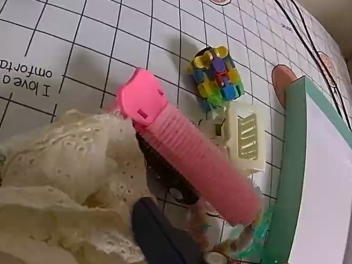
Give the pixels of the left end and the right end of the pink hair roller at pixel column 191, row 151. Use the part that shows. column 121, row 87 and column 254, row 219
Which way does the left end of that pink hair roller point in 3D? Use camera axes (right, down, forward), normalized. [-0.74, -0.66, -0.14]
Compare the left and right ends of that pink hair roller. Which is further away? Right.
